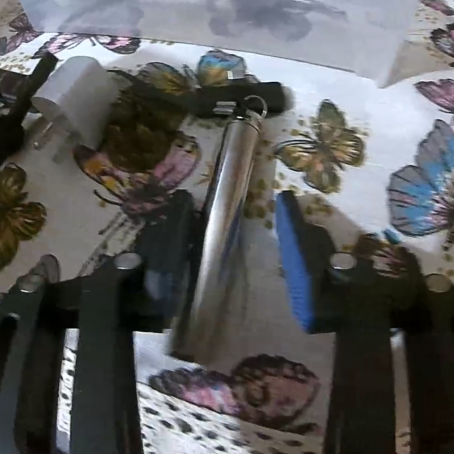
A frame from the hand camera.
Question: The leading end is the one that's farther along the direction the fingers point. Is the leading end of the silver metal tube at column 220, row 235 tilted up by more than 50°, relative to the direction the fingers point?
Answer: No.

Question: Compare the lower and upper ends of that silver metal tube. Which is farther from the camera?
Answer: Upper.

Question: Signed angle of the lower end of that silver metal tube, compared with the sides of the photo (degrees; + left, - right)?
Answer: 11

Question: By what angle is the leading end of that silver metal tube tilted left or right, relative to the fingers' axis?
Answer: Right by 11°.

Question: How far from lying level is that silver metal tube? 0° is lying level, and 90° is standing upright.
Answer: 2°.

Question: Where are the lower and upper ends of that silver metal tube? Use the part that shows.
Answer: column 195, row 362 and column 244, row 106

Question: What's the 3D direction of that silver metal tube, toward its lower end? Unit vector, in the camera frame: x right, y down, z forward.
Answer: (-0.17, 0.93, -0.33)

